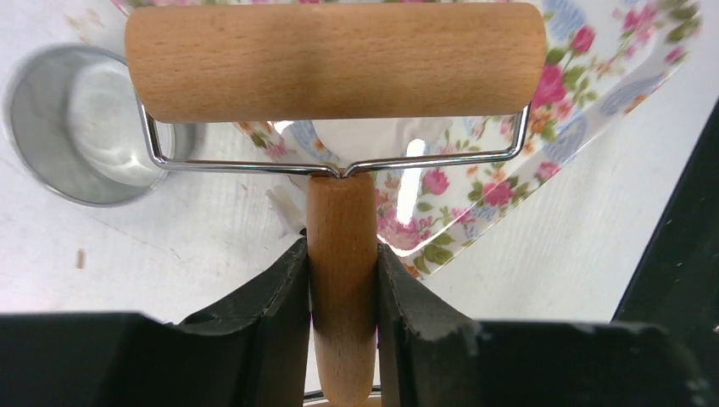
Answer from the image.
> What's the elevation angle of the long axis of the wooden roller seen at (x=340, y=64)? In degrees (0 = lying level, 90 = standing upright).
4 degrees
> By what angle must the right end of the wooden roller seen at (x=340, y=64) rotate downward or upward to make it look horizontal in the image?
turn it downward by 1 degree
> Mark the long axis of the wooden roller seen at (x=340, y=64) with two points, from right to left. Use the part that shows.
(x=543, y=63) and (x=129, y=68)
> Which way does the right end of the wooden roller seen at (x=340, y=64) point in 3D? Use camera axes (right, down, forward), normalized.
[1.00, -0.02, 0.02]
